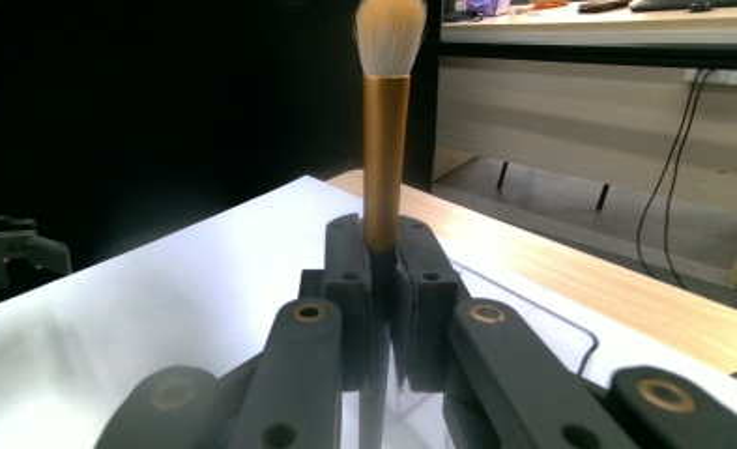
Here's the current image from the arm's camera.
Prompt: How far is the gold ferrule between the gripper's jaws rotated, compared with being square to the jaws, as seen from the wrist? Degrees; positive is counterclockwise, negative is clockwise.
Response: 0

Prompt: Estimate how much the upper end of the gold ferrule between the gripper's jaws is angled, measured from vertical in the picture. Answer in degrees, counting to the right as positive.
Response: 3

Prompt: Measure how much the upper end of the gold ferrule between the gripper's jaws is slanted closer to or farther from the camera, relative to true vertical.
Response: 4 deg farther.

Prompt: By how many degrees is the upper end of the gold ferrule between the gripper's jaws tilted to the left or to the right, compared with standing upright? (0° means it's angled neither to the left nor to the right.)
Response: 7 deg right.

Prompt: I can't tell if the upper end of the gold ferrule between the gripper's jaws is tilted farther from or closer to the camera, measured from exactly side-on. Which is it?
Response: Closer.

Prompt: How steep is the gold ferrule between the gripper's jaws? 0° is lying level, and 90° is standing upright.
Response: 82 deg.

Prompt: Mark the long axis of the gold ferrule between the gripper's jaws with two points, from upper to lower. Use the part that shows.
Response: [388, 75] and [379, 252]

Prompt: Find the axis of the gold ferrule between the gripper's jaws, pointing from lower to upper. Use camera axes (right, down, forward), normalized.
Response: [0.03, -0.88, -0.47]

